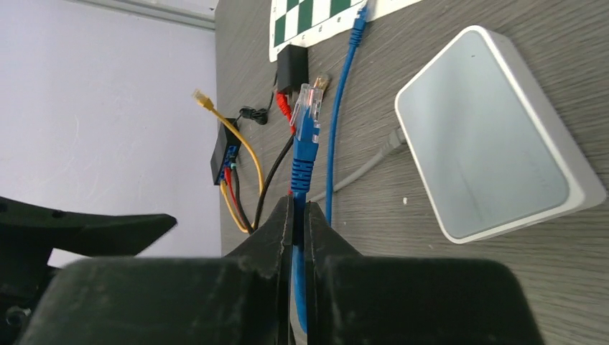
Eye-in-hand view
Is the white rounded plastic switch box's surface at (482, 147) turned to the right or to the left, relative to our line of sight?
Left.
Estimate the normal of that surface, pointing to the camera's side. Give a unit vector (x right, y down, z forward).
(-0.88, 0.00, -0.48)
